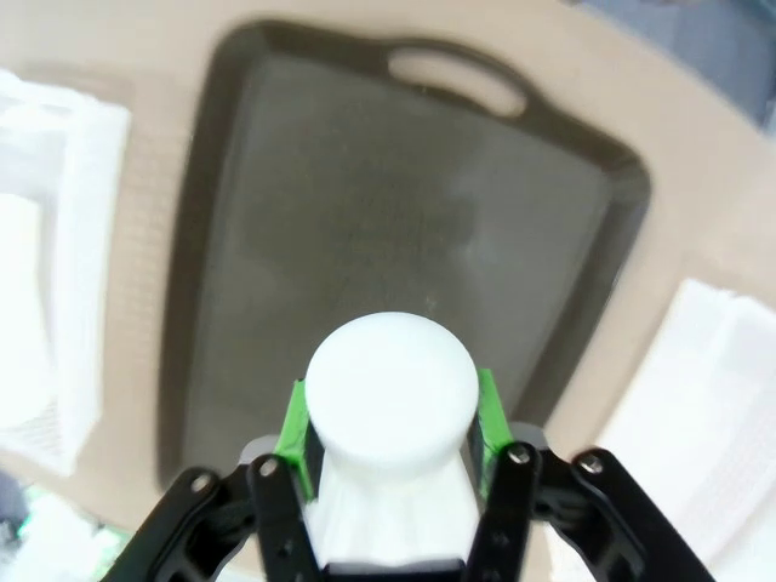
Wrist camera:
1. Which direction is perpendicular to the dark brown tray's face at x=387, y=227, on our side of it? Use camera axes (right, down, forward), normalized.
[0.03, 0.35, -0.93]
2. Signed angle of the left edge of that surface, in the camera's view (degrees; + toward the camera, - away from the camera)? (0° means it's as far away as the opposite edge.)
2
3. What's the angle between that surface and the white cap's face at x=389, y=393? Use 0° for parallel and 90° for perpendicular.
61 degrees.
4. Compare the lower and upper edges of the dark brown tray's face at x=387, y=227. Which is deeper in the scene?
Lower.
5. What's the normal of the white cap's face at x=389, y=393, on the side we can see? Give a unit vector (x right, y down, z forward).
[0.02, -0.64, -0.77]
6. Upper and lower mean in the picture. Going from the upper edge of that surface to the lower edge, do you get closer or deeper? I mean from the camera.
Closer.
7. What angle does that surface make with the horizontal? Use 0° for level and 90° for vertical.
60 degrees.
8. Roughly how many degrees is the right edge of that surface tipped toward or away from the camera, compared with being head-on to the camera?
Away by 1 degree.
